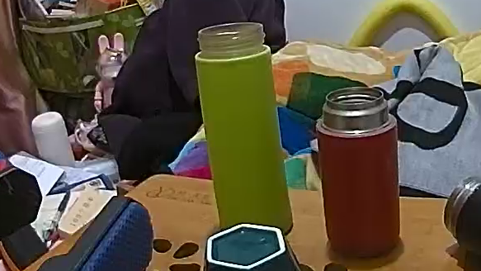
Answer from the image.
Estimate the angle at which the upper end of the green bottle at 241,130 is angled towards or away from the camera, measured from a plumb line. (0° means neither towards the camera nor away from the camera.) 1 degree away.
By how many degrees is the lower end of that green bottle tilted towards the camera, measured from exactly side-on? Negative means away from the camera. -20
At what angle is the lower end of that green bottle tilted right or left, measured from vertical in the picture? 9 degrees right.
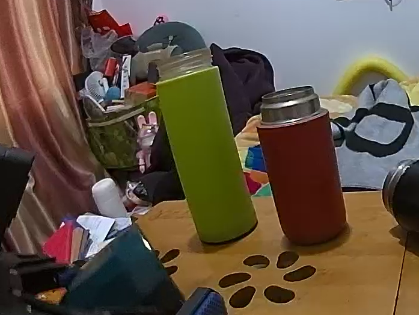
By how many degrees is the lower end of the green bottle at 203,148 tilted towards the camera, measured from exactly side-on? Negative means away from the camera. -13
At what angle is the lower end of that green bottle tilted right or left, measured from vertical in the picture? 14 degrees right.
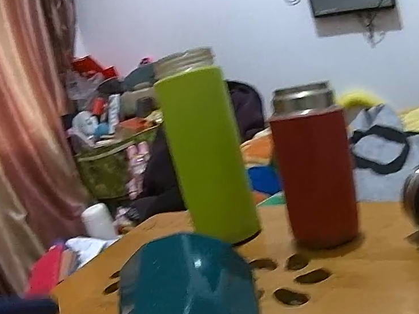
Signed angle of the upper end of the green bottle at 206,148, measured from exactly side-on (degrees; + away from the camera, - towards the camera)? -7
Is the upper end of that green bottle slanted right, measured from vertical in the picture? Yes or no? No.
